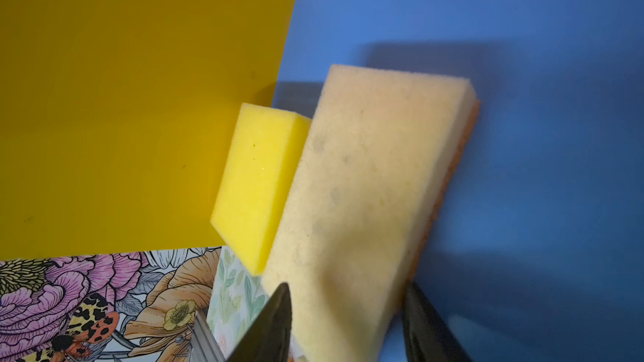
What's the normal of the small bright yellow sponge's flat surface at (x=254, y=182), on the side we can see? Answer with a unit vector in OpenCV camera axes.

x=-0.72, y=-0.11, z=-0.69

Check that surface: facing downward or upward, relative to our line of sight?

up

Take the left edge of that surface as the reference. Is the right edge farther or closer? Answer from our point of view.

closer

